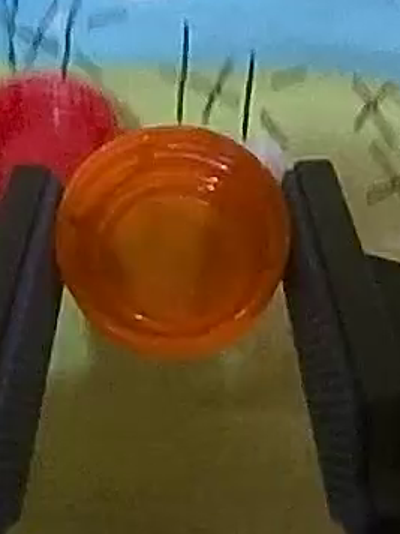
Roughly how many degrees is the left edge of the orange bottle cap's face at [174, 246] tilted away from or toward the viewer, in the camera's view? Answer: Away from the viewer by 6 deg
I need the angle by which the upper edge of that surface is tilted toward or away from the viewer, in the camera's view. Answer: Away from the viewer by 4 deg
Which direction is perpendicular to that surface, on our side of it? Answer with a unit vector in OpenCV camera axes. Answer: [-0.08, -0.04, -1.00]
